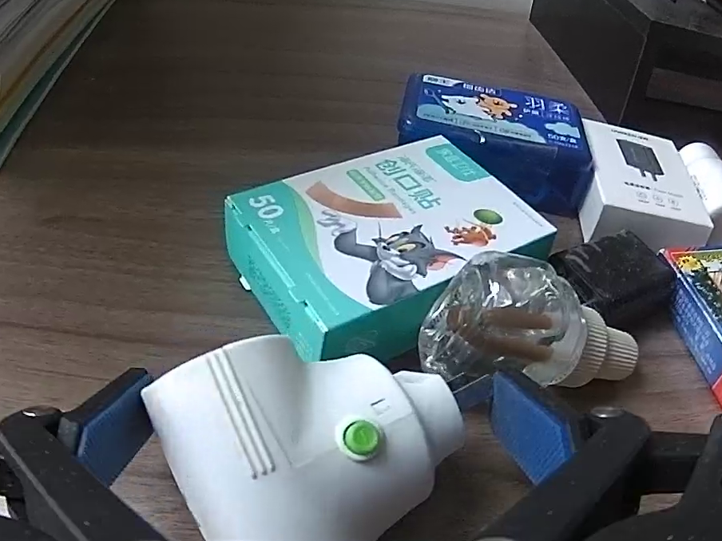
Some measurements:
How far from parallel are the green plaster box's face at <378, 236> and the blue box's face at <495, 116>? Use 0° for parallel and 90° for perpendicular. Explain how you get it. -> Normal (right, down, forward): [0.10, -0.71, -0.70]
Other normal: [0.09, -0.71, -0.70]
Result: 1°.
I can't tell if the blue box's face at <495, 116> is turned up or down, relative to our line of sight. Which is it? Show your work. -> Normal (right, down, forward): [0.09, -0.71, -0.70]
Result: Up.
